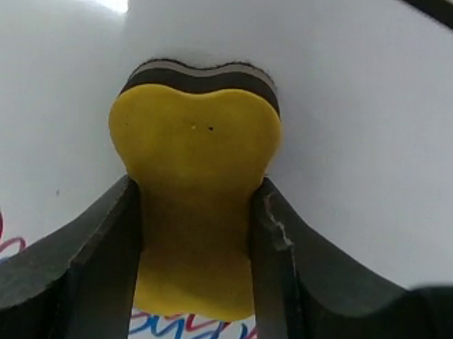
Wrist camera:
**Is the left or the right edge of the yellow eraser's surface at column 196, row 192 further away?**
The left edge

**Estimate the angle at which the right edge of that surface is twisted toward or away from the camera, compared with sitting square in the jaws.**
5° toward the camera

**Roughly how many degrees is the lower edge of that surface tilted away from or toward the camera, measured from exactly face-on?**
34° away from the camera

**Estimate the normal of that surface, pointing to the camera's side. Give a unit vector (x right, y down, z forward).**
(-0.08, 0.52, -0.85)

